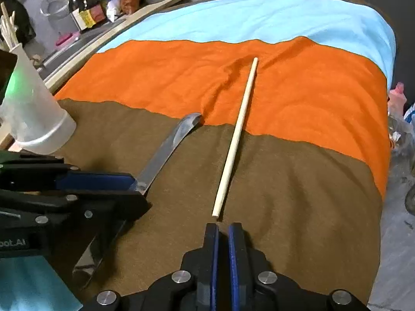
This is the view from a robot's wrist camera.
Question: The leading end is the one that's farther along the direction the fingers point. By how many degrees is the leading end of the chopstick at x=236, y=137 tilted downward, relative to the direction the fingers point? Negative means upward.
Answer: -40

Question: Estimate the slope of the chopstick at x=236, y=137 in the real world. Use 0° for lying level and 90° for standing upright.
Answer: 0°

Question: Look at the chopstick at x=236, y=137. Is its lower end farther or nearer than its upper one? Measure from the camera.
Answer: Nearer

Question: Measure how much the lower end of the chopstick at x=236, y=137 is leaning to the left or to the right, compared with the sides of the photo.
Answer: 14° to the left

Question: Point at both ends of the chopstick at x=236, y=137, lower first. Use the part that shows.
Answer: x=215, y=217 and x=256, y=57

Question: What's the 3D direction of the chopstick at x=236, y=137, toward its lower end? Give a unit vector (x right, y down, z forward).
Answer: x=-0.26, y=0.76, z=-0.59

